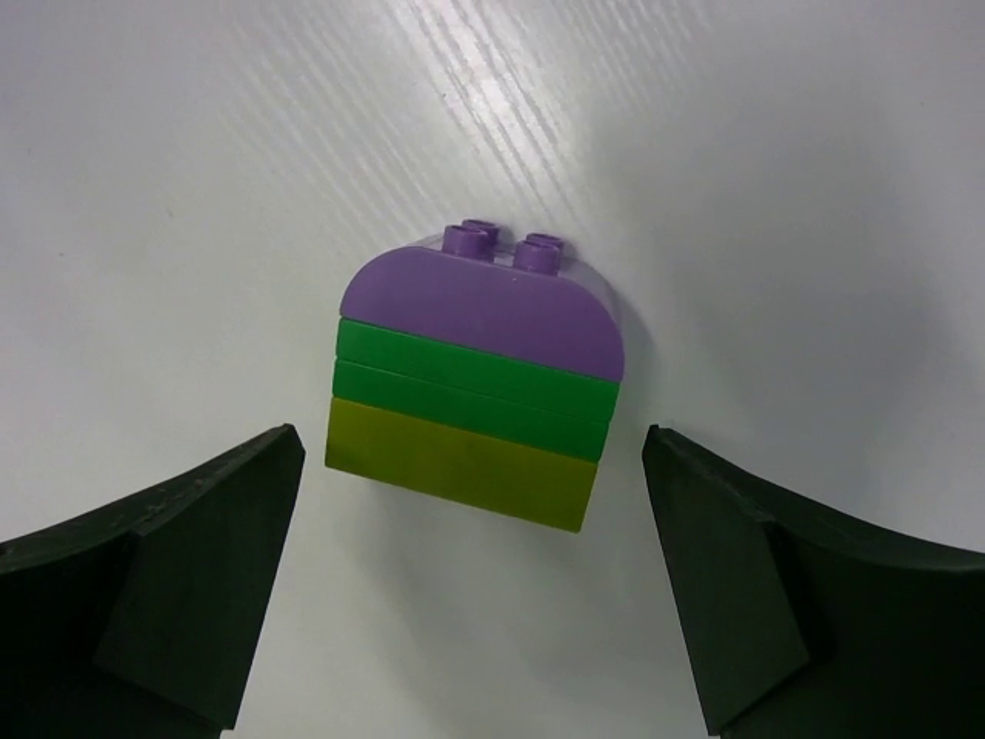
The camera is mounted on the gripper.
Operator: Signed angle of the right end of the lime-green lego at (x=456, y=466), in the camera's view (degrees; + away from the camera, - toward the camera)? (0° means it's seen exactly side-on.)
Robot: -6
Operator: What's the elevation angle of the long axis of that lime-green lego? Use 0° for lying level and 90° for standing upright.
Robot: 2 degrees.
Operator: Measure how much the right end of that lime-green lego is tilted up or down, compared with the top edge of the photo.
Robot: 15 degrees down.
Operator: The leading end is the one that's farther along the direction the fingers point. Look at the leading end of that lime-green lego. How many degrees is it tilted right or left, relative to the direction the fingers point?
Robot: 75 degrees left.
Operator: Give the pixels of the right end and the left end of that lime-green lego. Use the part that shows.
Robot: (x=588, y=502) and (x=323, y=429)
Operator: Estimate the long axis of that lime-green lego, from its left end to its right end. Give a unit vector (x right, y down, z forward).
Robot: x=0.96, y=0.25, z=-0.09
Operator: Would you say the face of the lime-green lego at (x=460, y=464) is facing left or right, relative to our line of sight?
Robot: Left.
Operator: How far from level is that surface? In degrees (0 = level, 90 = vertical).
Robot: 3 degrees.
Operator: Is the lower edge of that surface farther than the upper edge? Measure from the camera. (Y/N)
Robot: Y
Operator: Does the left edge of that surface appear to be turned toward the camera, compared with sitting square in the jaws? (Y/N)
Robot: N
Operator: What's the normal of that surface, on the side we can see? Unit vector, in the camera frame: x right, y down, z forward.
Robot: x=-0.16, y=0.29, z=-0.94
